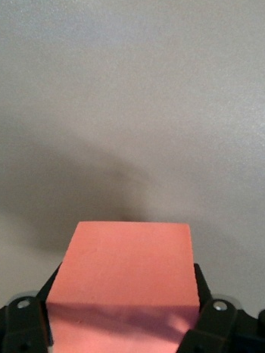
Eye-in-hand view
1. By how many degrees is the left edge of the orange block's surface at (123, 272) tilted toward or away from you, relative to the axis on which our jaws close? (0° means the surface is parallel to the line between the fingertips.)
Toward me by 3 deg.
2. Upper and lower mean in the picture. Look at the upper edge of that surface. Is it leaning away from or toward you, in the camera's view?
Away from me.
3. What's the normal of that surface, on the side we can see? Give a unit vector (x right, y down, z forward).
(0.01, -0.91, -0.42)
